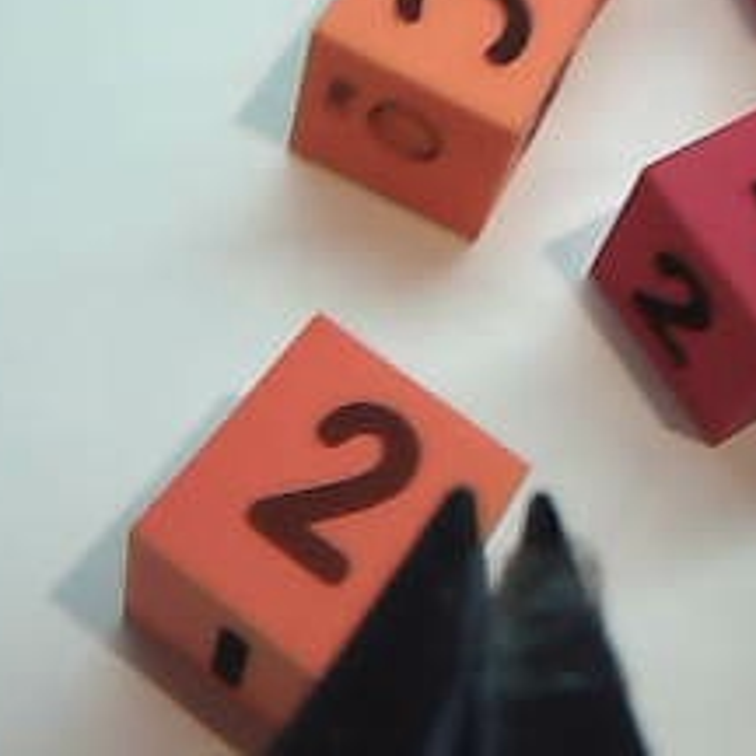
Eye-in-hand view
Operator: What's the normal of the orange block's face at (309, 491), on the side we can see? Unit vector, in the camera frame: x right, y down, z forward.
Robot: (0.13, -0.40, -0.91)
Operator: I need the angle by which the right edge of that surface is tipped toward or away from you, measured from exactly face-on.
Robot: Away by 6 degrees
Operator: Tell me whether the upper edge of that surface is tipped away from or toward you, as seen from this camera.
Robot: Away
